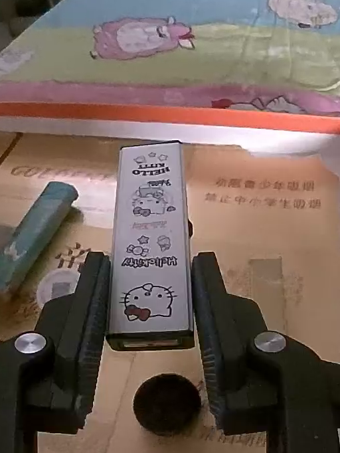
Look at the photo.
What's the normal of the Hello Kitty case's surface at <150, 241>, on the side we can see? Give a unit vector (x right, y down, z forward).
[-0.07, -0.57, -0.82]

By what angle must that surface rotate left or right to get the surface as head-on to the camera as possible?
Turn it right by 7°

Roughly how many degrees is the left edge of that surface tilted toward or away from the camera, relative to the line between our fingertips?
Away from the camera by 6°

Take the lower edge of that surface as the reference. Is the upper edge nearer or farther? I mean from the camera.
Farther

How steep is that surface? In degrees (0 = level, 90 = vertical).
3°

